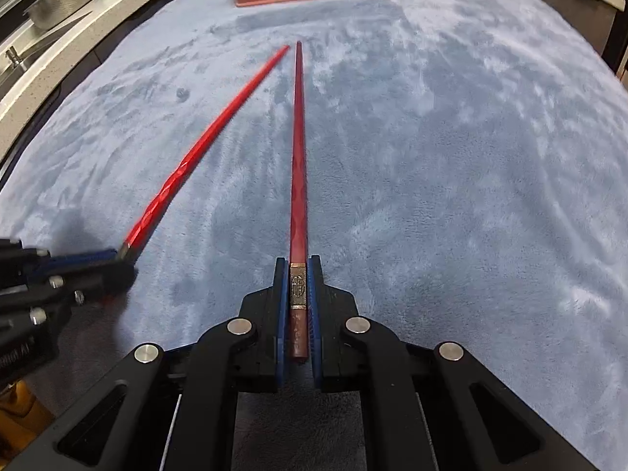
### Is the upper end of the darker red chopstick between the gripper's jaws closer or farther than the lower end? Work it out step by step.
Ends: upper (299, 41); lower (298, 361)
Axis, lower to upper (right, down, forward): x=-0.02, y=-0.88, z=0.47
Result: farther

